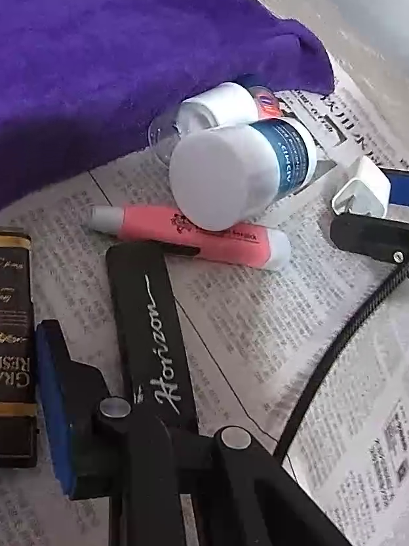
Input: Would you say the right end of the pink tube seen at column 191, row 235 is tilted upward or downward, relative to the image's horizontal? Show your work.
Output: Ends: right column 289, row 259; left column 91, row 212
Result: Down.
